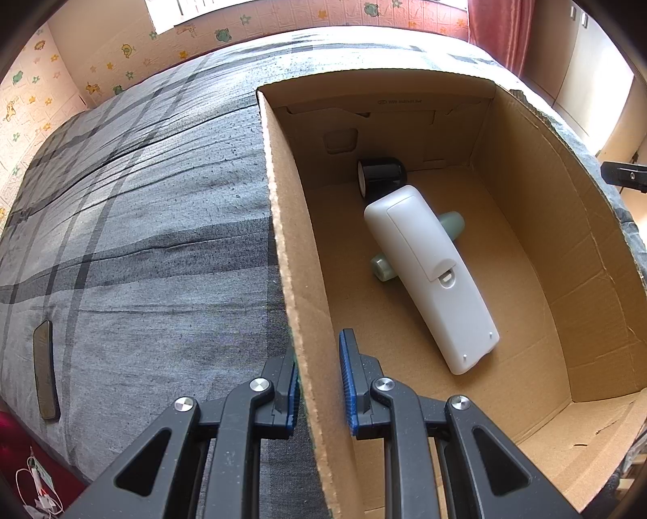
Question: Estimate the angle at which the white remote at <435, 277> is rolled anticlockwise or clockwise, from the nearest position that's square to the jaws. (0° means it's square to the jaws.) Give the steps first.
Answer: Ends: upper <385, 193>; lower <476, 366>
Axis, lower to upper (right, down, forward): [-0.50, -0.86, 0.14]
Fingers: [-0.03, -0.21, 0.98]
Result: Anticlockwise by 32 degrees.

